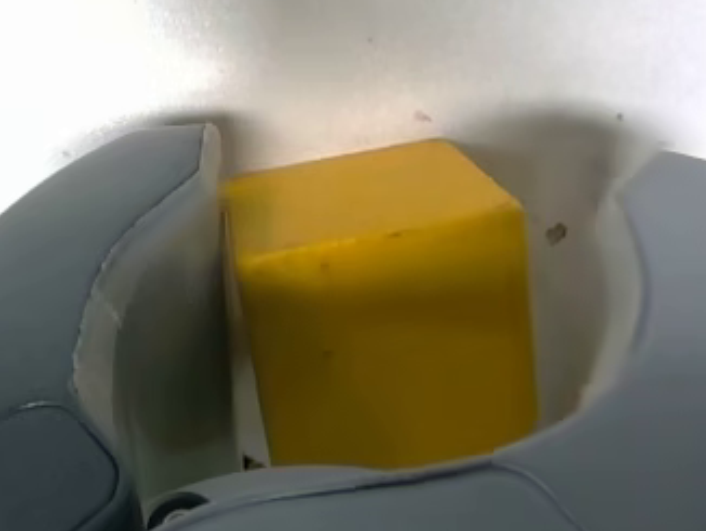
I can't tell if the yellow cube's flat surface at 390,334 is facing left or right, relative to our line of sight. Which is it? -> Right.
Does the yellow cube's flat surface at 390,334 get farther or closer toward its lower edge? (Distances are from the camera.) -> Farther.
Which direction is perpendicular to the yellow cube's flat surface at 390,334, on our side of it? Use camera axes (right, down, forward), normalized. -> (0.20, 0.30, -0.93)
